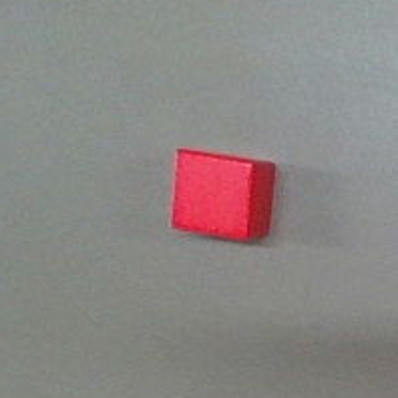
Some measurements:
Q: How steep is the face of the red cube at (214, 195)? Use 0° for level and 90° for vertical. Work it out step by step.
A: Normal (right, down, forward): (-0.39, 0.04, -0.92)
Up: (-0.34, 0.05, -0.94)
Result: 3°.
